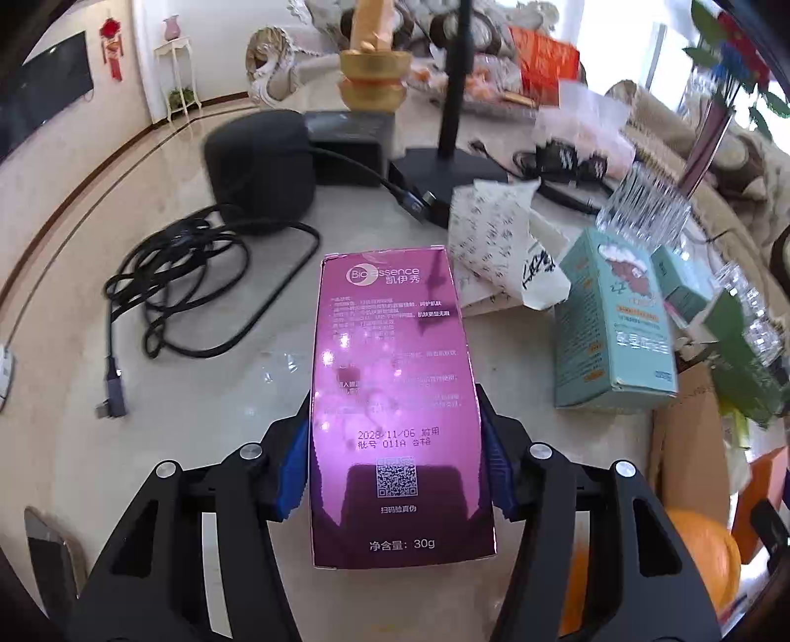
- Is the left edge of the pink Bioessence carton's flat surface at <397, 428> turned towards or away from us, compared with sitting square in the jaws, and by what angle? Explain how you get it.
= Normal (right, down, forward): [-0.03, -0.53, -0.85]
Line between the fingertips: [1.00, 0.01, 0.02]
Result: Away from us by 3 deg
